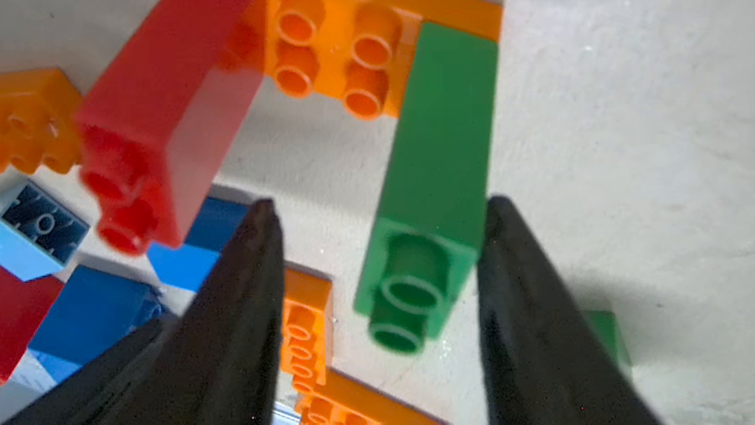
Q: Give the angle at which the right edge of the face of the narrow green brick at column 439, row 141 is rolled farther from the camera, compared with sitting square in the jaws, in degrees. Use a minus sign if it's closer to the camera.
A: 4
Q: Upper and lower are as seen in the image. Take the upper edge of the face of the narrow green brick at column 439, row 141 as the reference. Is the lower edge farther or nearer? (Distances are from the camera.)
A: nearer
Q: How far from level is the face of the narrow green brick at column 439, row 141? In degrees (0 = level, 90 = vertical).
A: 86°
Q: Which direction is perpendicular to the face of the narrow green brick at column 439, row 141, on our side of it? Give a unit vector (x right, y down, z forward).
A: (0.07, -0.42, -0.91)
